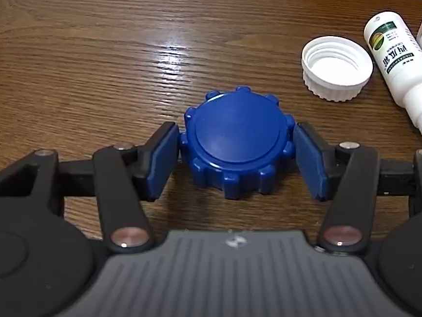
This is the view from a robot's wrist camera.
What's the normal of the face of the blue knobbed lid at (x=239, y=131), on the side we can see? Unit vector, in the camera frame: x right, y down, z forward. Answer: [-0.09, -0.46, -0.89]
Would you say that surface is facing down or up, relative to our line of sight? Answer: Up
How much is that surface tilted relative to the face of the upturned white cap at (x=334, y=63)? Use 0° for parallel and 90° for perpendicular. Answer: 5 deg
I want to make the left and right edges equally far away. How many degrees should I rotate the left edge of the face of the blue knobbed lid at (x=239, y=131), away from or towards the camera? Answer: Turn it 2 deg towards the camera
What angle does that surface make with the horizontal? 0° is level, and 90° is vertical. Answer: 7 deg
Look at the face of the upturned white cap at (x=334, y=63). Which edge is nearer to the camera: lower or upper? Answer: The lower edge
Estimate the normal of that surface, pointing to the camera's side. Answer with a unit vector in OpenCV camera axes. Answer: [-0.10, -0.37, -0.92]
